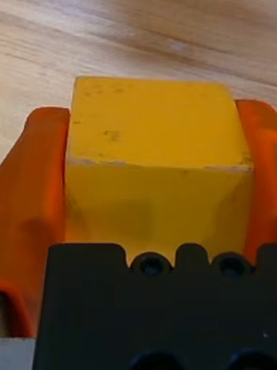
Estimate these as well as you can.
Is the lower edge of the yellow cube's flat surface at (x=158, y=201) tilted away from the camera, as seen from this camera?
yes
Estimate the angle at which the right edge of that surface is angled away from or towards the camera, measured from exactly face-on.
away by 4°
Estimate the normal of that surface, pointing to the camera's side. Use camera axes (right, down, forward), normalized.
(0.02, 0.56, -0.83)
